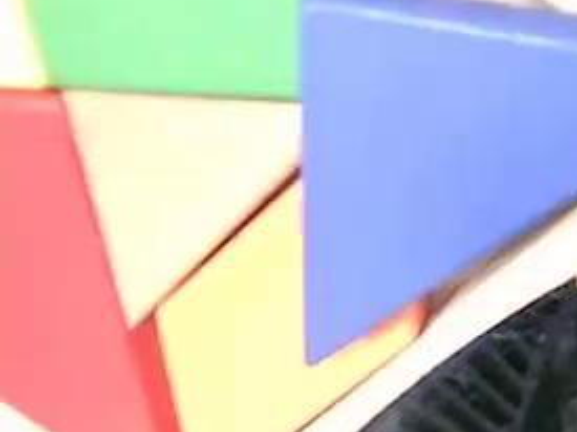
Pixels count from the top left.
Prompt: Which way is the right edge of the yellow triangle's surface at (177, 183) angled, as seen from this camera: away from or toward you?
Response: Toward me.

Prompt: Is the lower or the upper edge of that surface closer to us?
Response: The upper edge.

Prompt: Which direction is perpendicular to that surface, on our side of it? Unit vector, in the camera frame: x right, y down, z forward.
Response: [-0.36, 0.48, -0.80]

